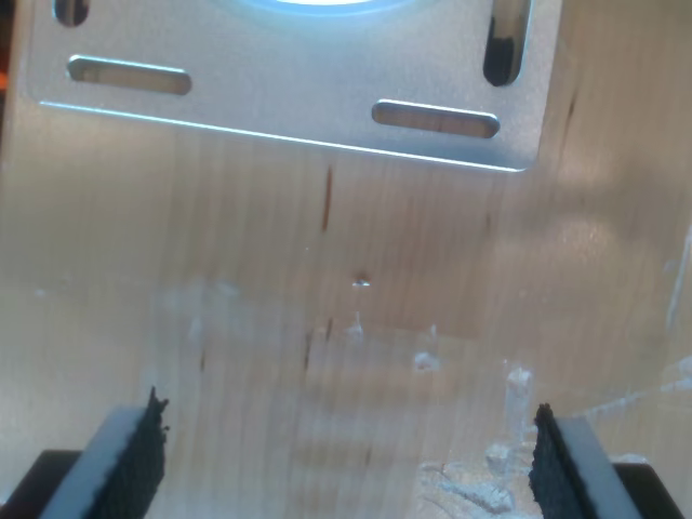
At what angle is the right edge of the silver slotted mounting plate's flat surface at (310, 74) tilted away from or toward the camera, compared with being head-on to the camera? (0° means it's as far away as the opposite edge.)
Toward by 8 degrees
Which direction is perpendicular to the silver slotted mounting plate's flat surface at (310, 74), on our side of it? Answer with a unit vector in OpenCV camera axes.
[-0.08, 0.14, -0.99]
